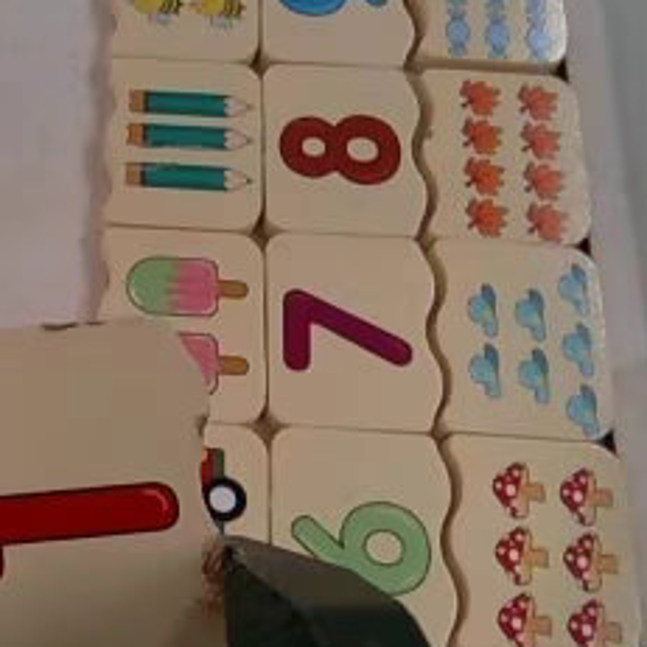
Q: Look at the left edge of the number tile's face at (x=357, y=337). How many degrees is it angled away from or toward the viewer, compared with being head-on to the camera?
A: Toward by 19°
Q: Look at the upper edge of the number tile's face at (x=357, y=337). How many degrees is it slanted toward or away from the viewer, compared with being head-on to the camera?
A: Away by 27°
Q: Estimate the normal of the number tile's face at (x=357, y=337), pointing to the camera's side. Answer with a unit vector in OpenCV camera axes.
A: [0.26, -0.45, -0.86]
